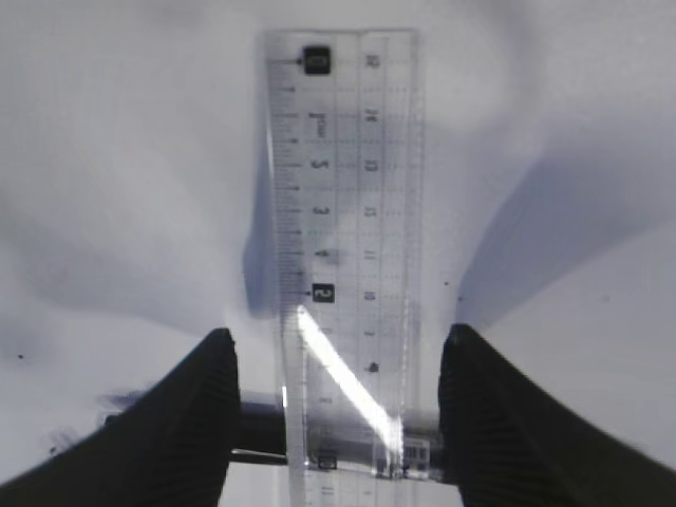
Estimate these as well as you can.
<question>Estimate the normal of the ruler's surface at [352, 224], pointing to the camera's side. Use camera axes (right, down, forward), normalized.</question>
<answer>[-0.09, 0.52, -0.85]</answer>
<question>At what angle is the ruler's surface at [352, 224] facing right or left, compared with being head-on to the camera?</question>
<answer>4° left</answer>
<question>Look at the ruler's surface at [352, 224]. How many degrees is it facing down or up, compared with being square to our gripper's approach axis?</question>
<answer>5° down</answer>
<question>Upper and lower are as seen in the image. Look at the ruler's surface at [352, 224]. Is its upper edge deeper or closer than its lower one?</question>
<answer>Closer</answer>
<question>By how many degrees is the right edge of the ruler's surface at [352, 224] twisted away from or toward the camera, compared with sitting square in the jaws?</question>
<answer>6° toward</answer>
